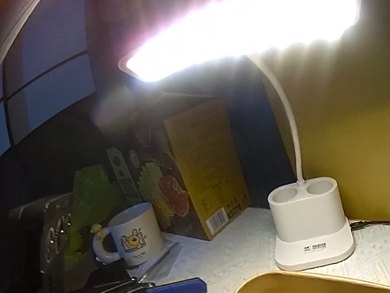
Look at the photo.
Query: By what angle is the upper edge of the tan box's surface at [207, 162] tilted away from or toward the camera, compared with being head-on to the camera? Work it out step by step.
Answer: Normal (right, down, forward): (0.56, -0.08, -0.82)
Result: away from the camera by 3°
